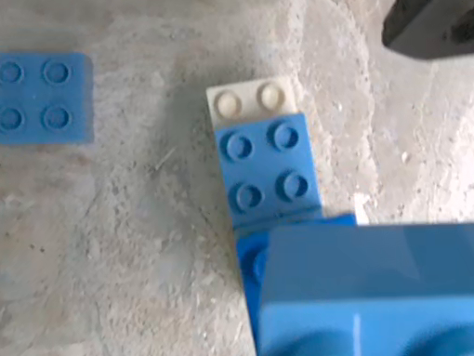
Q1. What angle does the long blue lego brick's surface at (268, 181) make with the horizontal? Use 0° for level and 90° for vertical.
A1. 10 deg.

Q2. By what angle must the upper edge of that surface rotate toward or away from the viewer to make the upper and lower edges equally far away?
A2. Turn it 6 deg away from the viewer.

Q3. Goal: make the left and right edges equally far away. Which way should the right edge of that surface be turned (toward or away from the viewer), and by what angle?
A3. Turn it 4 deg away from the viewer.

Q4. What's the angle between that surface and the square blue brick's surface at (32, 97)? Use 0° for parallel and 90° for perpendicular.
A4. 8 deg.

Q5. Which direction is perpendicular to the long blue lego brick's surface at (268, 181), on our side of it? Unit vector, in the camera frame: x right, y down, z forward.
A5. (-0.12, 0.10, -0.99)

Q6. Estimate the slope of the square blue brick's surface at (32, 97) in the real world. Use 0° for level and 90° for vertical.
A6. 2 deg.

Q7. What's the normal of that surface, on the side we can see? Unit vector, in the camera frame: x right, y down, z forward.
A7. (-0.02, 0.01, -1.00)

